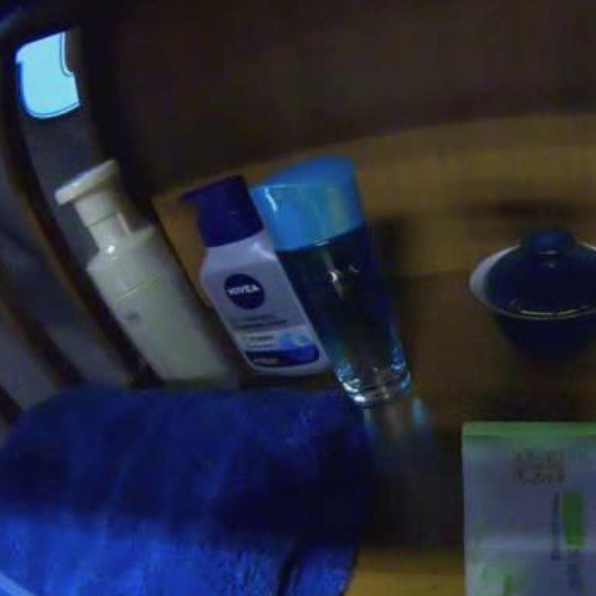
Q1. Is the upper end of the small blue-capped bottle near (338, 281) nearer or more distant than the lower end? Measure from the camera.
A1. nearer

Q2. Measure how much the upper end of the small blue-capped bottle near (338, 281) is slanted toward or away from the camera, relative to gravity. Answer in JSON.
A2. {"direction": "none", "degrees": 0}

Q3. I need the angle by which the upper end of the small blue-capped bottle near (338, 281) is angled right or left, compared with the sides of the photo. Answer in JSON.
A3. {"direction": "left", "degrees": 21}

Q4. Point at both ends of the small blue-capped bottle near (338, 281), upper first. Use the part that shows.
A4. (297, 163) and (387, 400)

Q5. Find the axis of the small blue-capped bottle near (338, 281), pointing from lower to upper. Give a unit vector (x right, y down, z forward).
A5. (-0.35, -0.82, -0.46)

